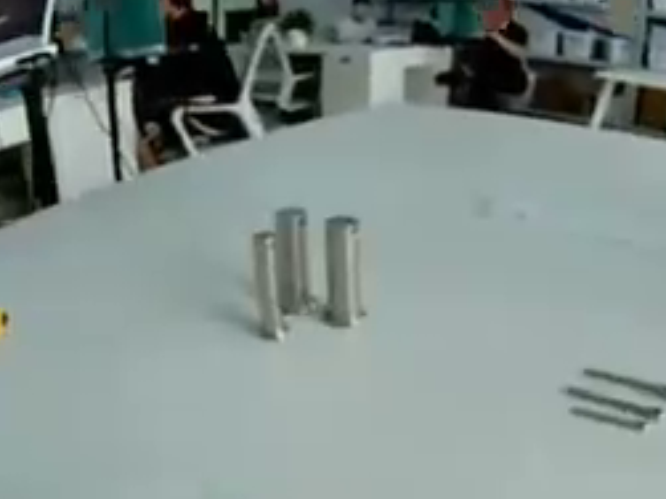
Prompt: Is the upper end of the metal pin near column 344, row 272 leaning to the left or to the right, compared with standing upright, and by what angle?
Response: 0°

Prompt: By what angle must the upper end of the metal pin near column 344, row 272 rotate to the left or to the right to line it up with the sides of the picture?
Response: turn it 2° to the right

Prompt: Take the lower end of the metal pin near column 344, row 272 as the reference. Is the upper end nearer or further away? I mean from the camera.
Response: nearer

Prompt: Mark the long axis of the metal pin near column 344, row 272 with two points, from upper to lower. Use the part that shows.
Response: column 342, row 218 and column 345, row 325

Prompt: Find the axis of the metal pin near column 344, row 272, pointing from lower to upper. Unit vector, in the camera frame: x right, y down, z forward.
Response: (-0.03, -0.93, -0.37)

